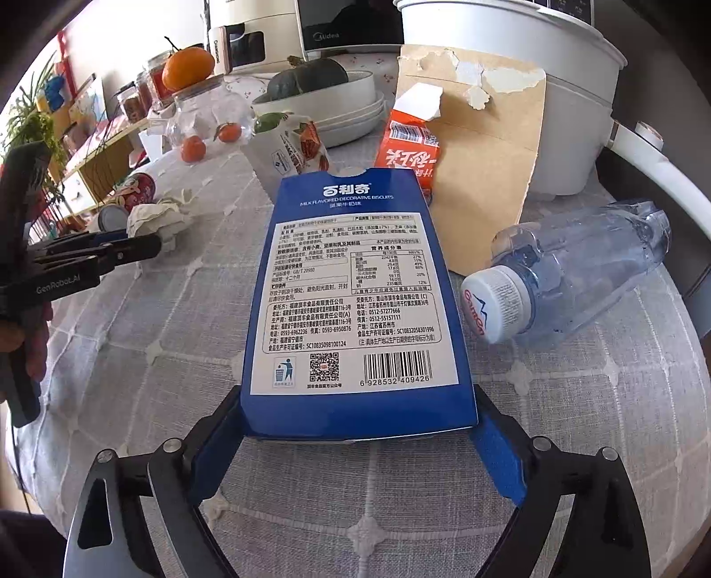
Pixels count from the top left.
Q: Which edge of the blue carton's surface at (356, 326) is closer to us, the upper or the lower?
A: the lower edge
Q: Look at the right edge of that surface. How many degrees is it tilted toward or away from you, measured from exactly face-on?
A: toward me by 5 deg
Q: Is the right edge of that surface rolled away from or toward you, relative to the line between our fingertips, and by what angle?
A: toward me by 4 deg
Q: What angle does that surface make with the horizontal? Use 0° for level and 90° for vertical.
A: 4 deg
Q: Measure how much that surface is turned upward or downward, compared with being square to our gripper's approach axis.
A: upward by 44 deg
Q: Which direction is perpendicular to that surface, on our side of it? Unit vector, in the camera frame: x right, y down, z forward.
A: [-0.07, -0.56, -0.83]
